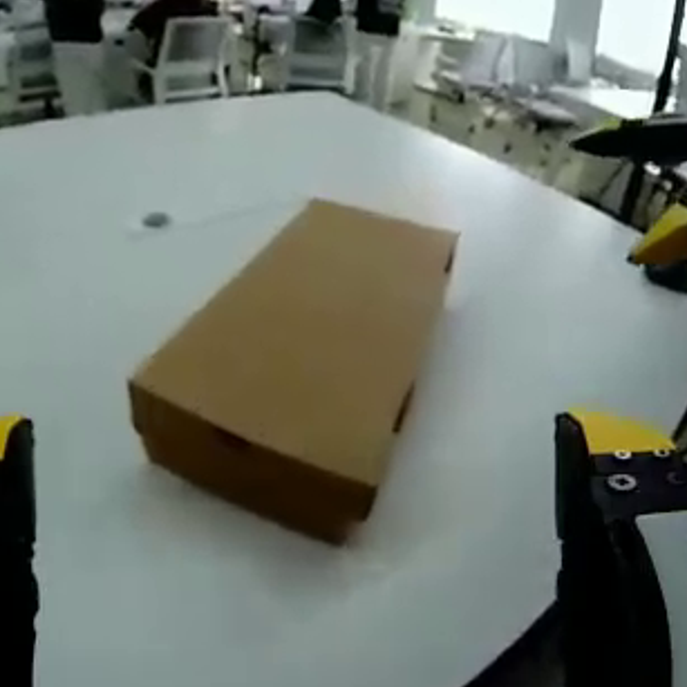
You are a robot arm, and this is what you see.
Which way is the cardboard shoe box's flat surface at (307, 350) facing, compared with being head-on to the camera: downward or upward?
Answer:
Upward.
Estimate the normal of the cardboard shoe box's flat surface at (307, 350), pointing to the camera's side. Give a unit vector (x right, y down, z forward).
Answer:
(0.12, -0.73, -0.67)
